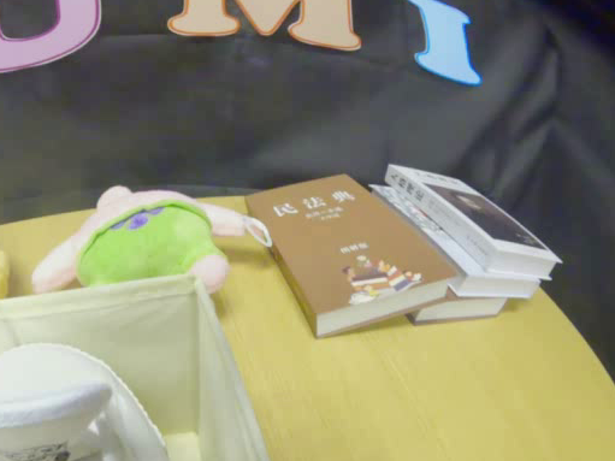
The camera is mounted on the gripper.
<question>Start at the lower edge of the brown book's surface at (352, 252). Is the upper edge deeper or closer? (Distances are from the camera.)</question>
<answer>deeper</answer>
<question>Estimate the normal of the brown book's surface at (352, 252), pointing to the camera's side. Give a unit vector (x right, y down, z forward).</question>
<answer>[-0.06, -0.82, -0.57]</answer>
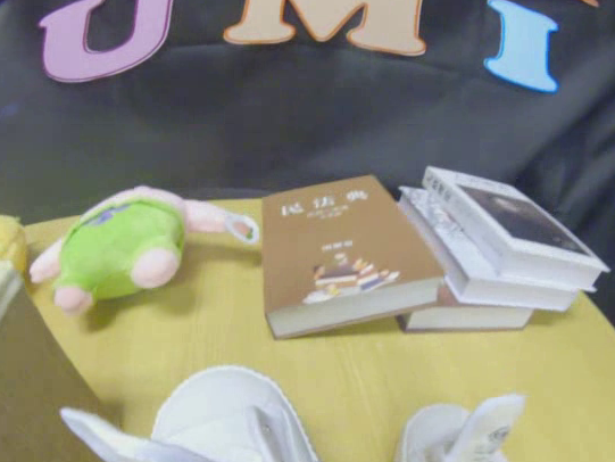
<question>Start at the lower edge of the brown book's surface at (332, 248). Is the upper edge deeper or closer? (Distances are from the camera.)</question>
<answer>deeper</answer>
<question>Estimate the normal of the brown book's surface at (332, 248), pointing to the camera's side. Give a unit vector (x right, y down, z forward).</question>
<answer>[-0.18, -0.85, -0.50]</answer>
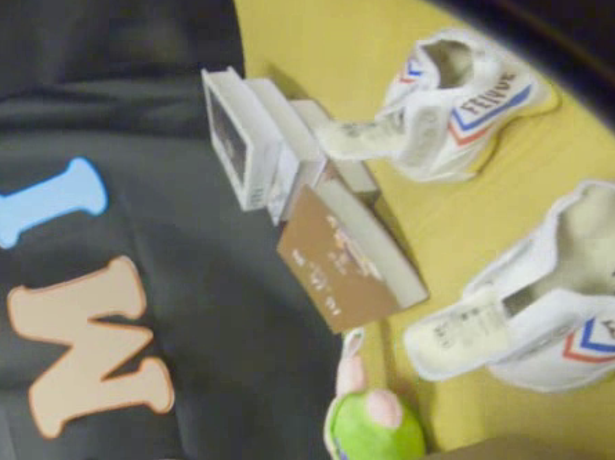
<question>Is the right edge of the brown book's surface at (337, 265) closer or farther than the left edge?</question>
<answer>closer</answer>
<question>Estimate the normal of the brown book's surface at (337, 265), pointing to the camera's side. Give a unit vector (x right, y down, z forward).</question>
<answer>[-0.83, 0.43, -0.36]</answer>
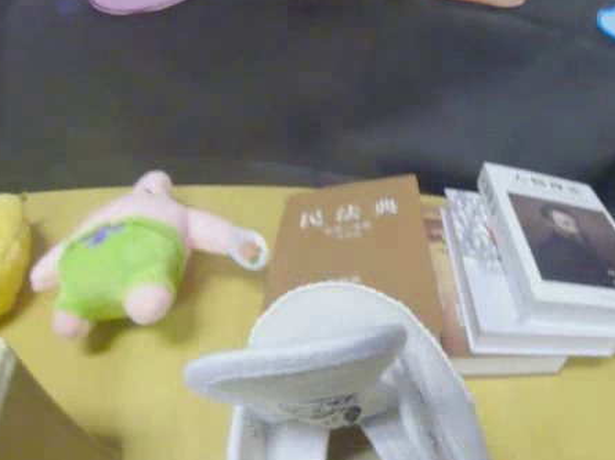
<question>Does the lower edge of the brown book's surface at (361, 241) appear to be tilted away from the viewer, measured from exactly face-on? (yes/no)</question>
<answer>no</answer>
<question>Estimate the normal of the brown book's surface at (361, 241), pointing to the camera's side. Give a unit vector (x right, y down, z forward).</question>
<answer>[-0.25, -0.79, -0.56]</answer>
